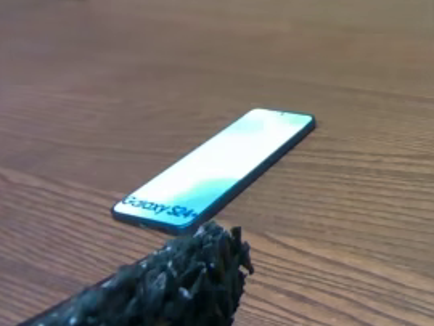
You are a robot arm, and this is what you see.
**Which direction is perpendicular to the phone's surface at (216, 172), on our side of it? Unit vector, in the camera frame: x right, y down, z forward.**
(-0.27, -0.82, -0.51)

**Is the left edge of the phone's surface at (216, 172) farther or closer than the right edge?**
Farther.

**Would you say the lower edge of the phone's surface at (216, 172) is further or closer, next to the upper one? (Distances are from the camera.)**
Closer.

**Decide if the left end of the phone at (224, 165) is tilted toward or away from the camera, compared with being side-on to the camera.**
Toward.

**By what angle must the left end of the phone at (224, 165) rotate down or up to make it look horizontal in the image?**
Turn it 37° up.

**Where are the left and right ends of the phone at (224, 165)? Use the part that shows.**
(131, 237) and (303, 105)

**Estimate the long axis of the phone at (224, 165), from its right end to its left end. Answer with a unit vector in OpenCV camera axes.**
(-0.66, 0.54, -0.52)

